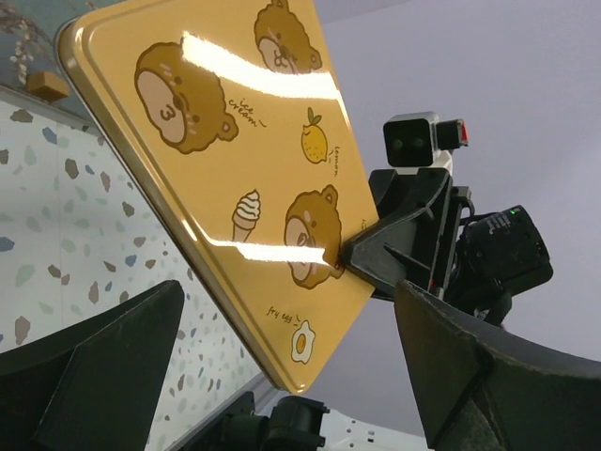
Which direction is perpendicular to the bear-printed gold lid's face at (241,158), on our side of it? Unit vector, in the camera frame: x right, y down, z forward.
x=0.73, y=0.07, z=-0.68
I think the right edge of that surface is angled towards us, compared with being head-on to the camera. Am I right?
no
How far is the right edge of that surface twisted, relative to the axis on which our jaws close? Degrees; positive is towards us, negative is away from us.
-47
